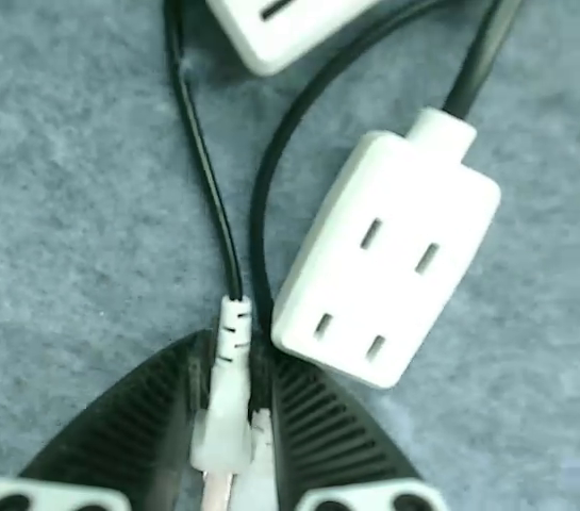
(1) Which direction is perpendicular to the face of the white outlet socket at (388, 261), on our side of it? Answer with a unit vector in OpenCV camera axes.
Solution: (0.06, 0.30, -0.95)
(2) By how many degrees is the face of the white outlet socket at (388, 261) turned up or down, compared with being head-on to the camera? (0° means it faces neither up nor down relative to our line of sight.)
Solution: down by 19 degrees
